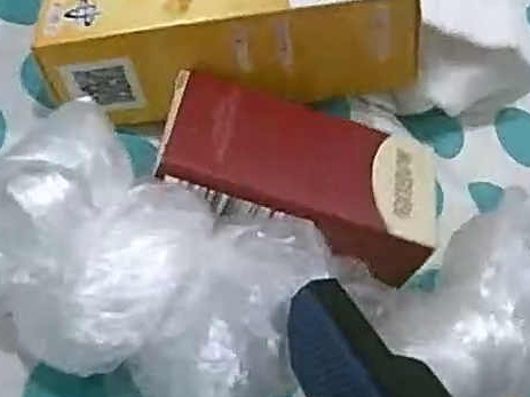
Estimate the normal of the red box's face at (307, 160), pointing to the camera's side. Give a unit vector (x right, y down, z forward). x=0.30, y=-0.51, z=-0.81
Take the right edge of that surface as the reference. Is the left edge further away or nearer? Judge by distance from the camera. nearer
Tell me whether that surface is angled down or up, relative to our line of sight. up
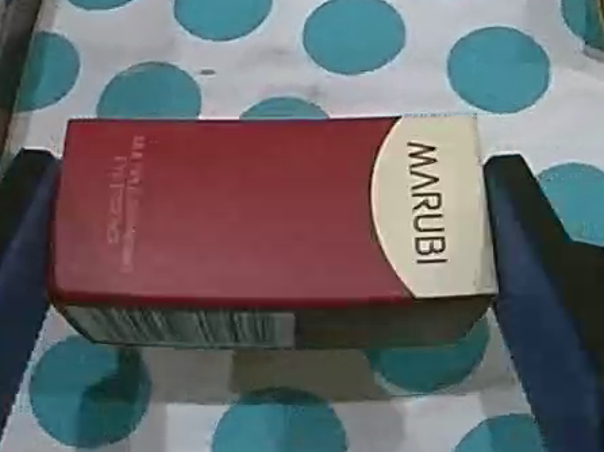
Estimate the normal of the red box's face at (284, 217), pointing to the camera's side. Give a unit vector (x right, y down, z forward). x=0.02, y=-0.26, z=-0.97
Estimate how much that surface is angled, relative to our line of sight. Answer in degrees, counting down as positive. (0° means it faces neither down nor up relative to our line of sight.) -15
